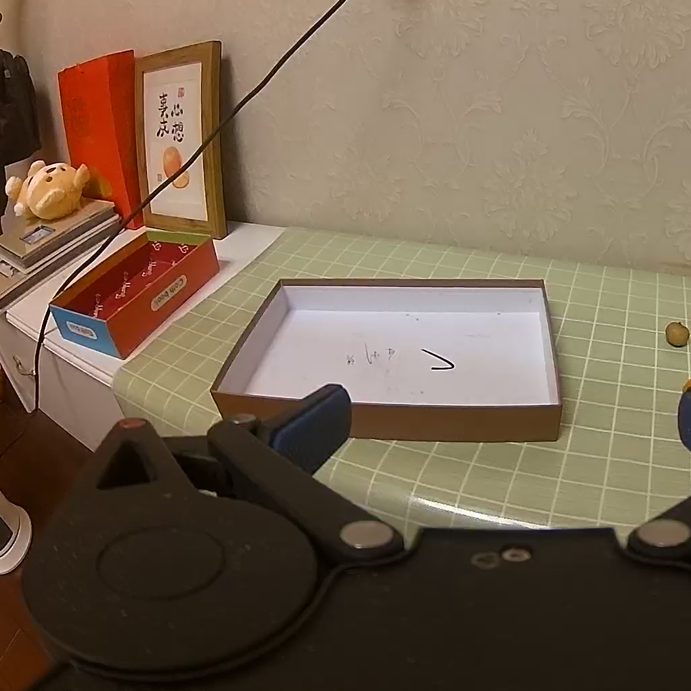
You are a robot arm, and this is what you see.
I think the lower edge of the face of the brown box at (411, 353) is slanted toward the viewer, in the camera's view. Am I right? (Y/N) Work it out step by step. Normal (right, down, forward): x=-0.17, y=-0.78, z=-0.60
Result: Y
